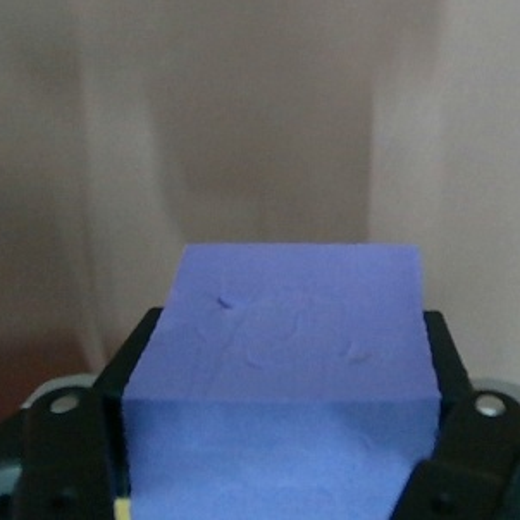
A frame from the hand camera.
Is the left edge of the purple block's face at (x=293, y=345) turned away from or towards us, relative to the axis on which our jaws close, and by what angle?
Towards by 3°
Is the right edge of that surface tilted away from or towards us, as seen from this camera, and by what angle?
0°
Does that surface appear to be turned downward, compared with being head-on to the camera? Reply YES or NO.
NO
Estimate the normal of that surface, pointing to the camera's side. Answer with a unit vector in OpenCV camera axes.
(-0.01, -0.86, -0.50)
